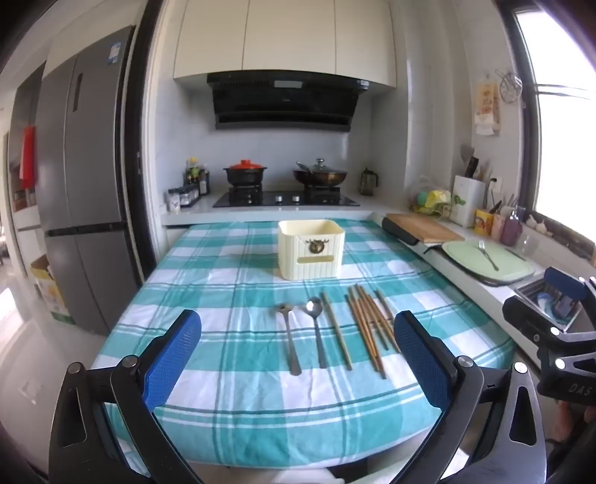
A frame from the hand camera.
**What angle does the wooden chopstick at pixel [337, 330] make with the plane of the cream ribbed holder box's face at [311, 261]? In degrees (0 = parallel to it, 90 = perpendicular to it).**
88°

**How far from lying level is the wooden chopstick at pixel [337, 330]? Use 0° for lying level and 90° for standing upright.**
1°

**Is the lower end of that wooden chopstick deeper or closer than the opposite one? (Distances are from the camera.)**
closer

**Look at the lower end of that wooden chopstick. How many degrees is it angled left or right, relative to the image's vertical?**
right by 21°

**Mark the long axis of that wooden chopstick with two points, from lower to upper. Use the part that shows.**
[352, 369] and [322, 291]

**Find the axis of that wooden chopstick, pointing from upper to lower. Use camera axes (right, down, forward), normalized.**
(0.12, 0.36, -0.92)

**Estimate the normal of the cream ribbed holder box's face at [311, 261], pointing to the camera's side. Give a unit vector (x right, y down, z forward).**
(0.16, 0.38, -0.91)

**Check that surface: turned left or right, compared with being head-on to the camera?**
right

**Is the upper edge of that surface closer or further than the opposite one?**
closer

